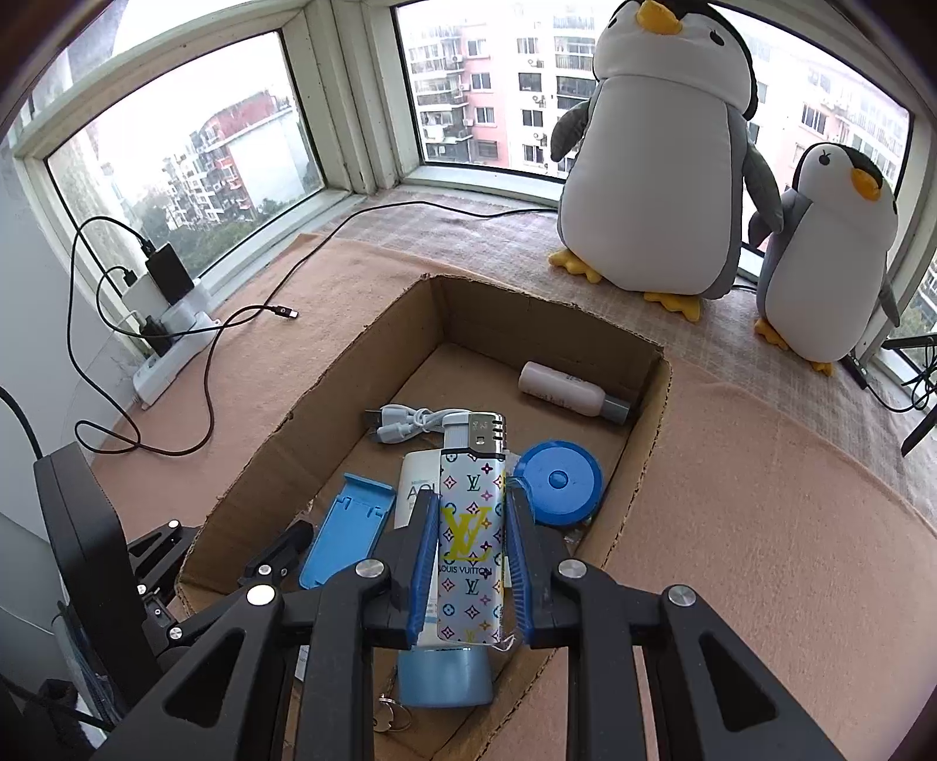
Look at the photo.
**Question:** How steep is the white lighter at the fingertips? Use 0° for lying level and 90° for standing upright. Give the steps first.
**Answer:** Ends: upper (474, 412); lower (467, 643)
Axis, lower to upper (right, down, forward): x=0.03, y=-0.95, z=0.31
Up: x=-0.11, y=-0.61, z=-0.79
Result: 19 deg.

